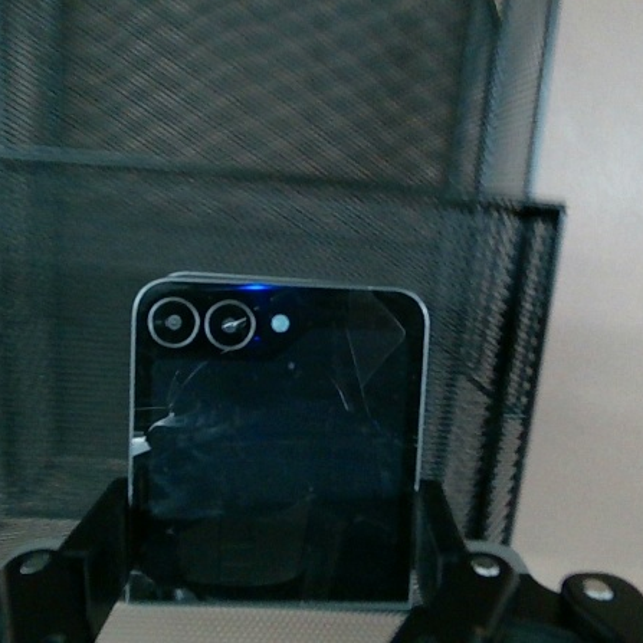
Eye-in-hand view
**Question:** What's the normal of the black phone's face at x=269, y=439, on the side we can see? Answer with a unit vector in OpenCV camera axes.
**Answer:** [0.07, 0.13, -0.99]

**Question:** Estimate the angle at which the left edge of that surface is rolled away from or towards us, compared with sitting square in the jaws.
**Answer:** 3 deg towards us

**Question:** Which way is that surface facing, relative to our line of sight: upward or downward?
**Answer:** downward

